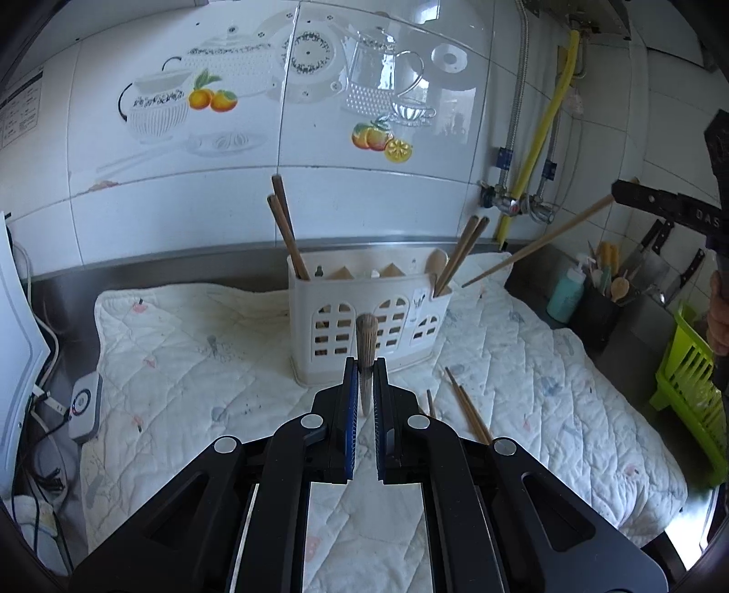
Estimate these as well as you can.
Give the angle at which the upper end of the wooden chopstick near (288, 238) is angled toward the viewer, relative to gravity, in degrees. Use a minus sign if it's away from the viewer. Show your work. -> Ends: upper (271, 194); lower (306, 282)
Axis, lower to upper (right, down, forward): x=-0.08, y=-0.55, z=-0.83
Up: x=0.12, y=-0.84, z=-0.53
Result: 22
